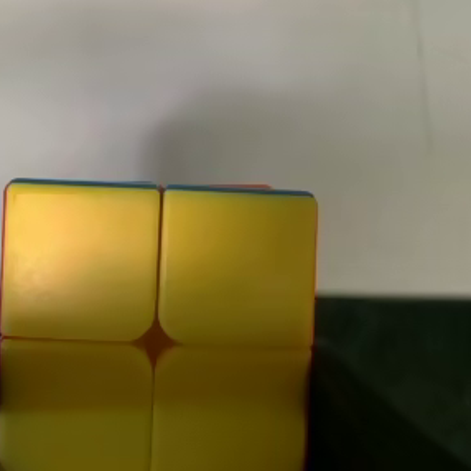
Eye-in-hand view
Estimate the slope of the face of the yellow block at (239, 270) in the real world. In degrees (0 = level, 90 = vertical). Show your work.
Normal (right, down, forward): [0.19, -0.01, -0.98]
Up: [0.20, -0.17, -0.96]
Result: 9°
